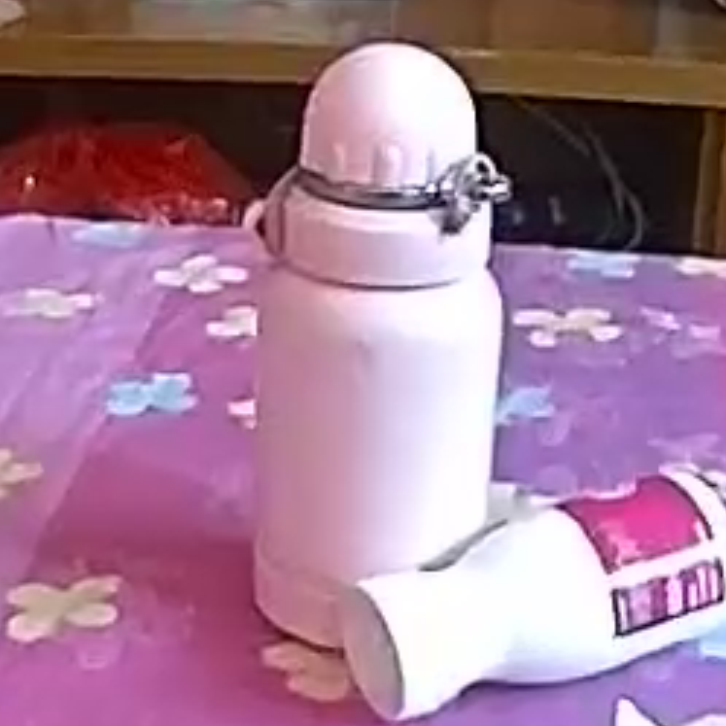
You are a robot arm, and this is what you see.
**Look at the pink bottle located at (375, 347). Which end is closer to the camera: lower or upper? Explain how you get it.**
Ends: upper (406, 44); lower (346, 650)
Axis, lower to upper (right, down, forward): (0.09, -0.96, -0.28)
Result: The upper end.

